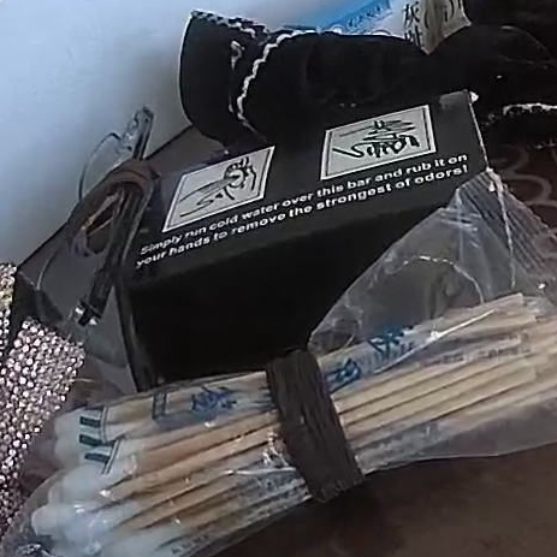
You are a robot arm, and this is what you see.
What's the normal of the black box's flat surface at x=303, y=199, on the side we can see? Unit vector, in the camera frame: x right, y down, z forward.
[-0.35, -0.73, -0.58]
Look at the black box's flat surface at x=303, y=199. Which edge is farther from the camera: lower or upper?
upper
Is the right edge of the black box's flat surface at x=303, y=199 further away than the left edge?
no
